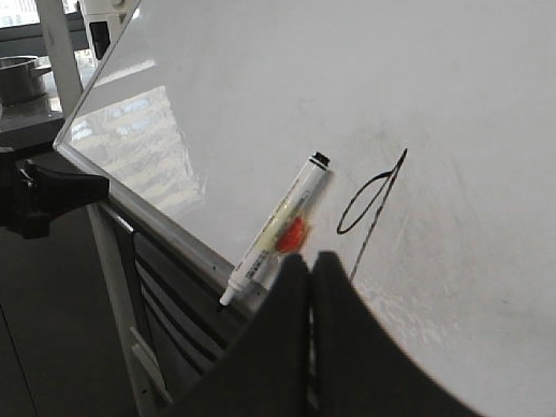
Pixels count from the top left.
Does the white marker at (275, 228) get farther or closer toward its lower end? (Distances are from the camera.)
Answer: Farther.
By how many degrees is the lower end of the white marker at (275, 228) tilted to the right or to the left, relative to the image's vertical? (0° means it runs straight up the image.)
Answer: Left by 35 degrees.
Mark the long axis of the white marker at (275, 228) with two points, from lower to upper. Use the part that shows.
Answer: (221, 305) and (325, 156)
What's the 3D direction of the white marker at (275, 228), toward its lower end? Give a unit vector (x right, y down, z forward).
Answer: [-0.57, 0.81, 0.14]
